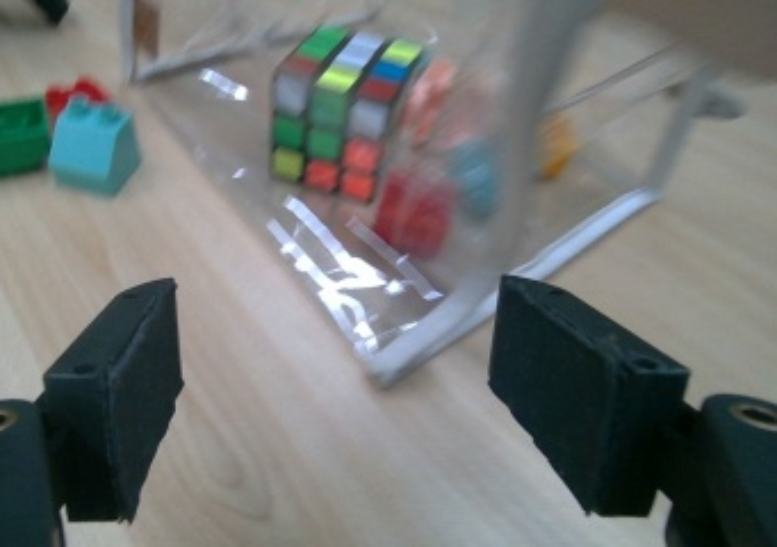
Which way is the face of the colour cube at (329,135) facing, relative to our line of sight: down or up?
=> Down.
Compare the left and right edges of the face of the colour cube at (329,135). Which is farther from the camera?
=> The left edge.
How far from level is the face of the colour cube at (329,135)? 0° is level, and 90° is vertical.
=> 89°.
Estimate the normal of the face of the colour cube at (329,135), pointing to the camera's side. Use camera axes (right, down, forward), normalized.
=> x=-0.25, y=0.69, z=-0.68
